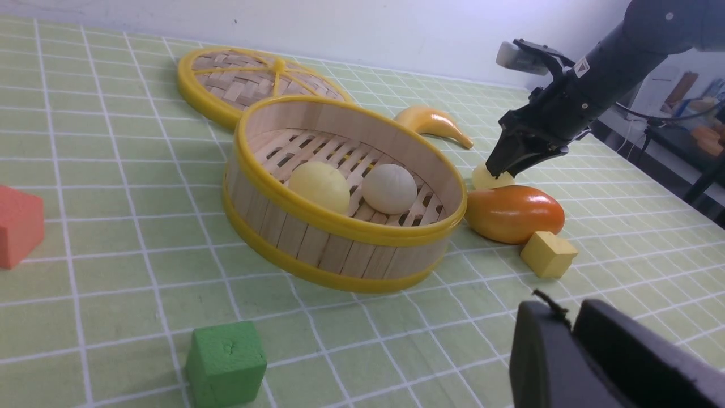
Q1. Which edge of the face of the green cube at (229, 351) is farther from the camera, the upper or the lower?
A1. Upper

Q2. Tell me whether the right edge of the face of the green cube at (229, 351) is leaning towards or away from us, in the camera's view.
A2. Away

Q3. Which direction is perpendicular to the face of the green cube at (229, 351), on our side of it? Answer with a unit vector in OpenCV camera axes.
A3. x=0.32, y=-0.78, z=-0.53

